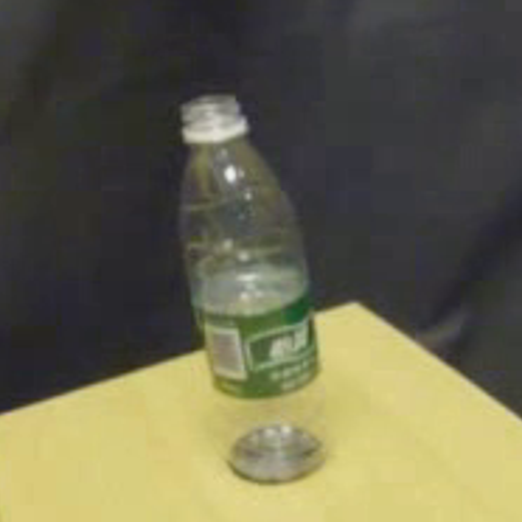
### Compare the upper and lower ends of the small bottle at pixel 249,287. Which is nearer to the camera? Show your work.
Ends: upper 200,97; lower 285,479
Axis, lower to upper (right, down, forward): x=-0.18, y=-0.96, z=-0.22
Result: Upper.

